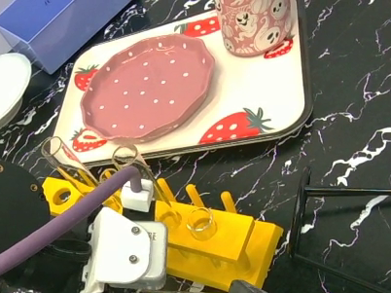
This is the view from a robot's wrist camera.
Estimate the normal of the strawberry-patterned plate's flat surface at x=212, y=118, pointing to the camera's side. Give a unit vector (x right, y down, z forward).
(-0.23, -0.61, -0.76)
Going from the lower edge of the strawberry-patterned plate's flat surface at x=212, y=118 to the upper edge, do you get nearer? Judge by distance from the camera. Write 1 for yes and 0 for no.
0
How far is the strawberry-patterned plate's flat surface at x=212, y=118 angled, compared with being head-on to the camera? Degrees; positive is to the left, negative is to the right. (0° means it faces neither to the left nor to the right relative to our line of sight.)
15
